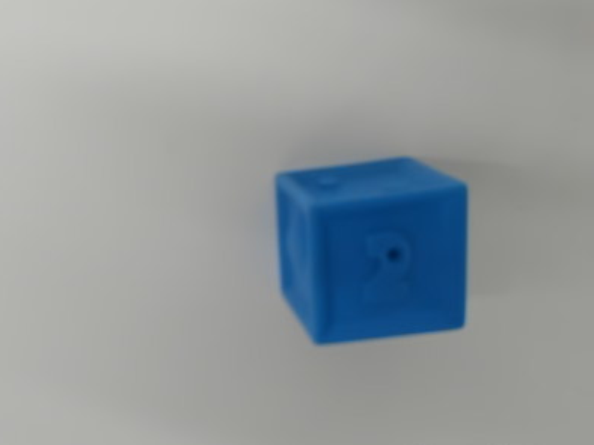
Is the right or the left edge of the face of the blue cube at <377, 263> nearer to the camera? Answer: left
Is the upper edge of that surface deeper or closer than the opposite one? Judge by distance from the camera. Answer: closer
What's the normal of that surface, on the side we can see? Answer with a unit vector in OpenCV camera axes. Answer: [0.25, 0.21, -0.95]
